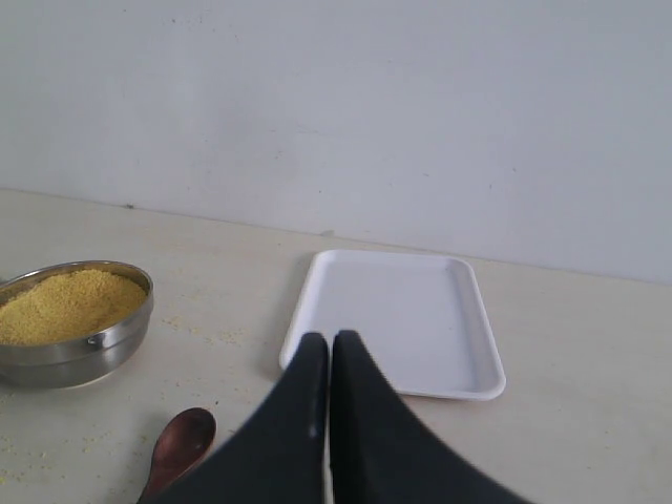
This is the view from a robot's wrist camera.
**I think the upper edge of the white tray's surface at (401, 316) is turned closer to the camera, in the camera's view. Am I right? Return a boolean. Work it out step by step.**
Normal (right, down, forward): (0.02, -0.90, -0.44)
Result: False

